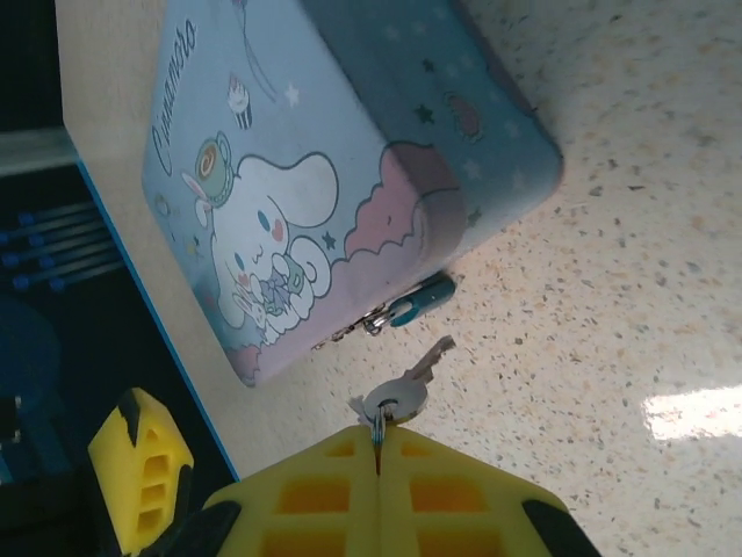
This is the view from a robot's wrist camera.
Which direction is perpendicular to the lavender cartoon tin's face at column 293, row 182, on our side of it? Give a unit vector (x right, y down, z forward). [-0.72, 0.34, -0.60]
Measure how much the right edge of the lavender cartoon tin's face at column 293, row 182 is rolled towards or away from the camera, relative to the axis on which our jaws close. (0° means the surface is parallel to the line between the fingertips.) towards by 46°
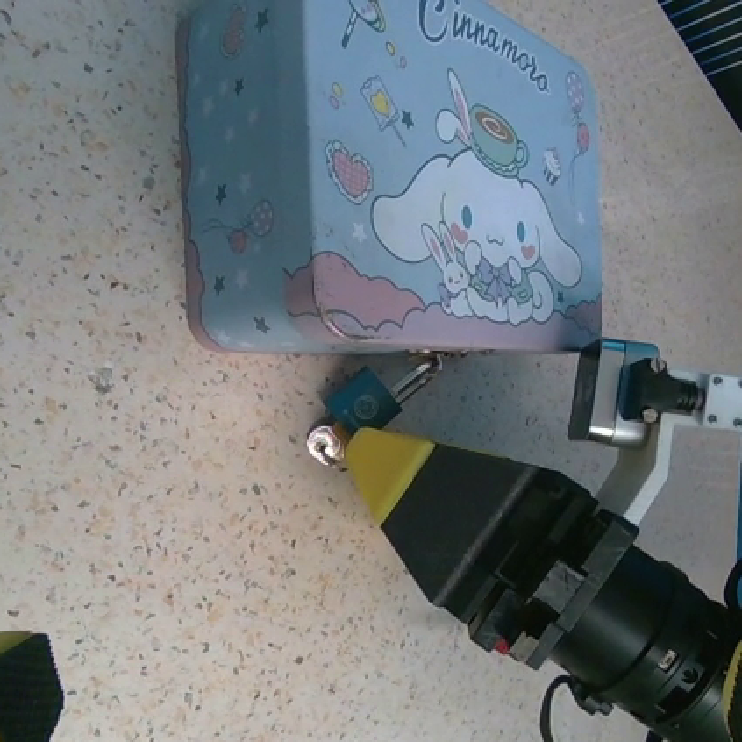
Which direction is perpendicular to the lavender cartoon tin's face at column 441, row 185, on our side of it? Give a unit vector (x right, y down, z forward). [0.70, -0.06, -0.72]
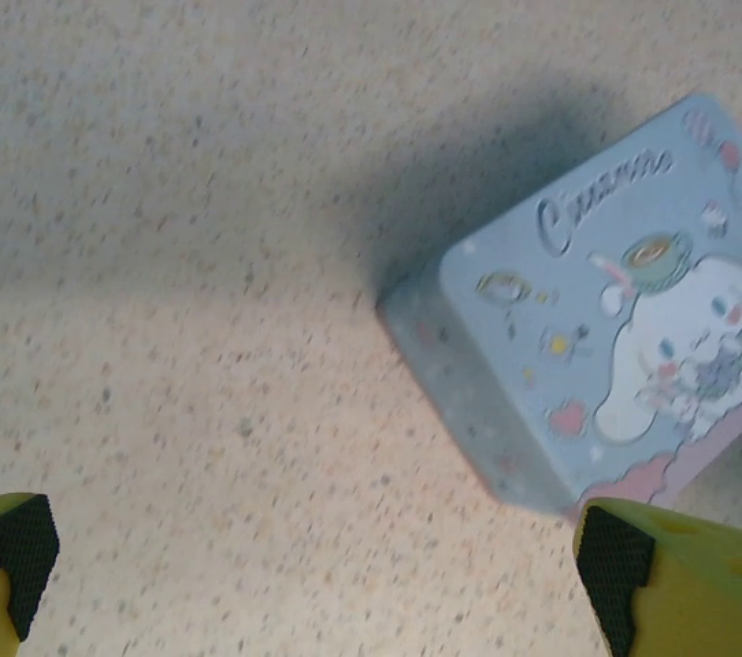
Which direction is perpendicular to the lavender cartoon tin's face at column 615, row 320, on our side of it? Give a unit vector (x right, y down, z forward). [0.34, -0.16, -0.93]
